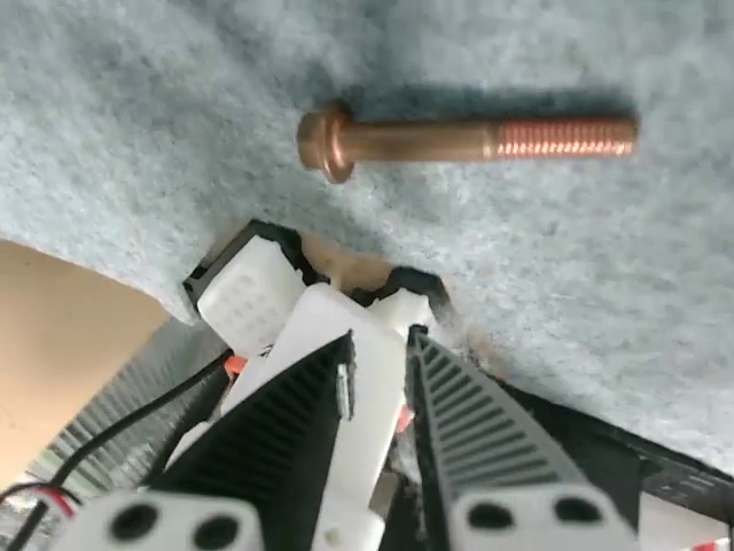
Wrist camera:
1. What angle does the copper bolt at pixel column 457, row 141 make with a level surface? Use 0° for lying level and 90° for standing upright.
1 deg
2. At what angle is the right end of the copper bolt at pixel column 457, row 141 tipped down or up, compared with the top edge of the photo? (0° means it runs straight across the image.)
1 deg up
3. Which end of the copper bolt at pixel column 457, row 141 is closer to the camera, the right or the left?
The right end
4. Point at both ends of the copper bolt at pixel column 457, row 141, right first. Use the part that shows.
column 636, row 137 and column 297, row 144
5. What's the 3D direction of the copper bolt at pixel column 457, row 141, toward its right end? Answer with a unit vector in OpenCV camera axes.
[0.91, 0.08, -0.40]
